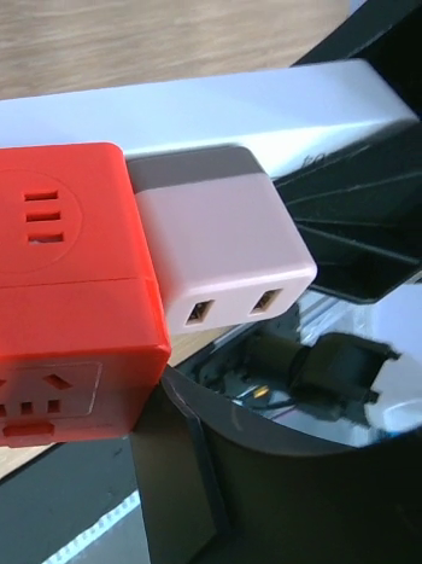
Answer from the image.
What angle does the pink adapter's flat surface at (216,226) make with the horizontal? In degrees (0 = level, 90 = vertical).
52 deg
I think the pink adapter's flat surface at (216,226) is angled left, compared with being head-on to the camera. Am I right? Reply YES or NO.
NO
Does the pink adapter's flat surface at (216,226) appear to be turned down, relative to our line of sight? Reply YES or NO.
NO
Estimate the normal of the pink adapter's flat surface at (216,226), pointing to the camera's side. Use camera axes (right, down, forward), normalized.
(0.26, -0.50, -0.82)
